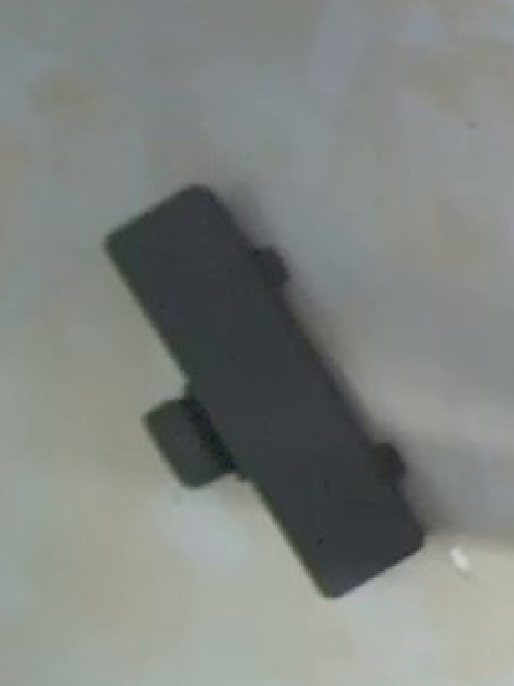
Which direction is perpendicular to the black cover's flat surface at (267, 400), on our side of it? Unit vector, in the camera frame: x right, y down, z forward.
x=-0.70, y=0.13, z=-0.70
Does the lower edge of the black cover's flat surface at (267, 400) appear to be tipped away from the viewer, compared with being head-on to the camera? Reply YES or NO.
YES
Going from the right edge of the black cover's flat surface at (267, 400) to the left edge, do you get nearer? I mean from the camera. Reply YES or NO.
NO
